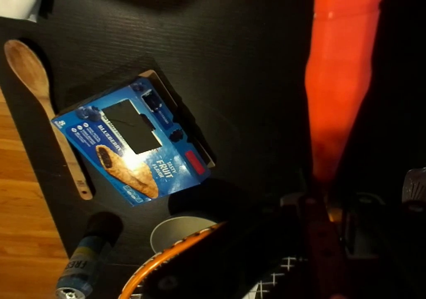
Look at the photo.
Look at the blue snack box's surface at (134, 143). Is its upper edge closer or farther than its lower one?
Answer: closer
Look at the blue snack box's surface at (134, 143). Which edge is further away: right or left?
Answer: left
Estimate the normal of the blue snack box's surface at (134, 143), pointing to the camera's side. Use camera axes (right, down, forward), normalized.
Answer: x=-0.11, y=0.58, z=-0.81
